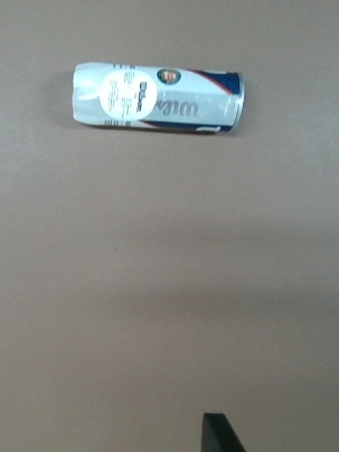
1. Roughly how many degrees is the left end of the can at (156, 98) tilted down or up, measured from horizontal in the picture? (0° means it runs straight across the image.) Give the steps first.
Ends: left (72, 92); right (243, 105)
Result: Up by 4 degrees.
